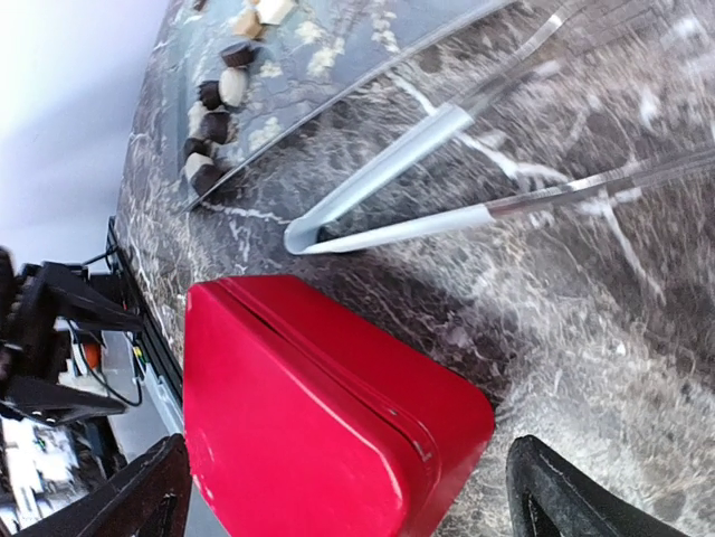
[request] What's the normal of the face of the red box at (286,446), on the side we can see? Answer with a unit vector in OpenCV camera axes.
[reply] [-0.68, 0.04, -0.73]
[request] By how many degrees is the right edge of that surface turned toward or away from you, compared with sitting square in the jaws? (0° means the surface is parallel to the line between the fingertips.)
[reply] Toward by 44 degrees.
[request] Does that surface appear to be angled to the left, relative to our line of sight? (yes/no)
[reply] Yes.
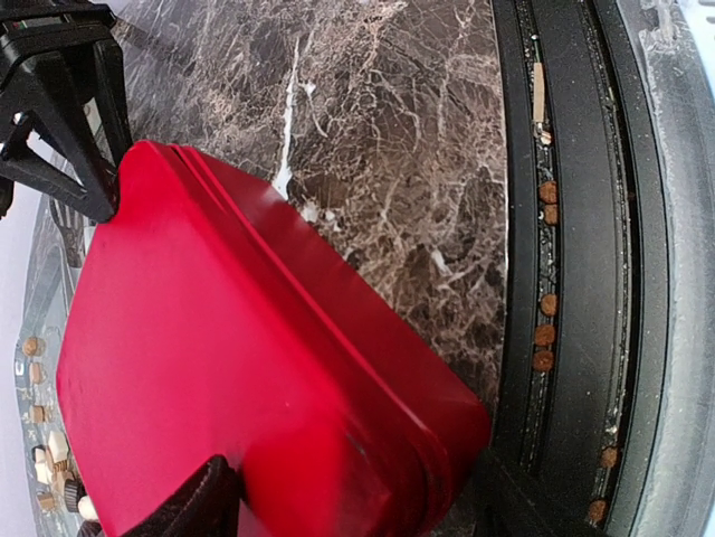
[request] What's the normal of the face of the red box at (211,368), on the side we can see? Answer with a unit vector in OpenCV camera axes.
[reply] [-0.54, -0.13, -0.83]
